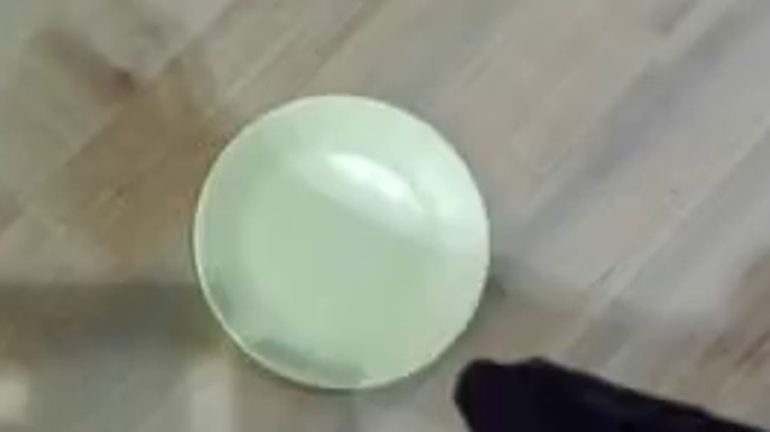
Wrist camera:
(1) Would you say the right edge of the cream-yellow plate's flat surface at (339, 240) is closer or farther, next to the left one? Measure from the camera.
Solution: farther
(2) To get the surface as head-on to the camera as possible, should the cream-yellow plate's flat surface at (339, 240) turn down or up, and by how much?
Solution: turn it down by 6 degrees
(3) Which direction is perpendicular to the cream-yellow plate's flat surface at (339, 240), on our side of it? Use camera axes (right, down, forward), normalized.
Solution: x=0.33, y=-0.13, z=-0.94
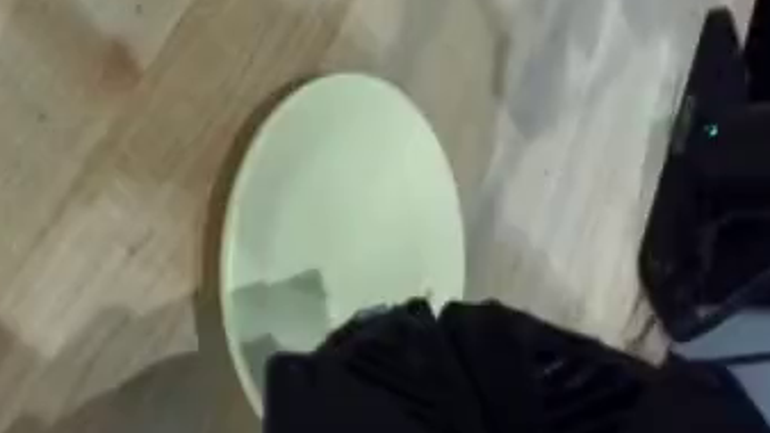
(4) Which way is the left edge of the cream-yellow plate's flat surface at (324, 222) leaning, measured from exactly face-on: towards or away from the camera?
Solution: towards
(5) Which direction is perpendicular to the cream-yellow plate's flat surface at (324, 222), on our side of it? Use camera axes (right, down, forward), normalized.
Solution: x=0.81, y=0.02, z=-0.59
